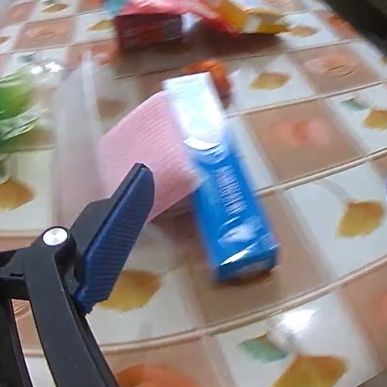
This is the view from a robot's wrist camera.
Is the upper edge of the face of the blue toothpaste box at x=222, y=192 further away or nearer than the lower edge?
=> further away
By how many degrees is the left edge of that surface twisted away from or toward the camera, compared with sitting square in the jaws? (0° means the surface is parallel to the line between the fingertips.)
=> toward the camera by 7 deg
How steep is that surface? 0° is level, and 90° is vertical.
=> 2 deg
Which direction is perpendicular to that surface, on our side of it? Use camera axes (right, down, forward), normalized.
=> (-0.03, -0.54, -0.84)
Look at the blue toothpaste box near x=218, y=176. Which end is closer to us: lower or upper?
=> the lower end
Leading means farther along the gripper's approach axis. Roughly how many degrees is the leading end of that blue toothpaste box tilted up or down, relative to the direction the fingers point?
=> up by 25 deg
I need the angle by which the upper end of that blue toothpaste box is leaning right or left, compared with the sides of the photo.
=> left by 15 deg
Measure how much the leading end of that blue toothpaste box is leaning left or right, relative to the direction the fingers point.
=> left by 18 deg
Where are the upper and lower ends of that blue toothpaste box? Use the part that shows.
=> x=194, y=73 and x=247, y=277
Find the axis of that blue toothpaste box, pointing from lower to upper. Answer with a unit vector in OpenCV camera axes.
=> (-0.15, -0.83, 0.54)
